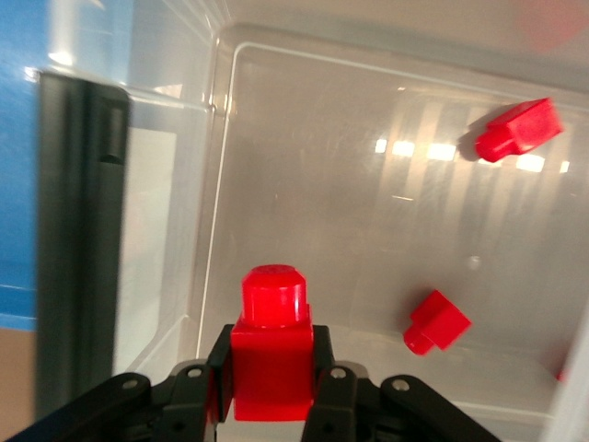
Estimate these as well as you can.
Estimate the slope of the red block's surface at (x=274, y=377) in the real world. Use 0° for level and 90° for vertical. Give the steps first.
Normal (right, down, forward): x=-0.03, y=0.03, z=-1.00
Up: x=0.03, y=0.21, z=-0.98
Result: 11°

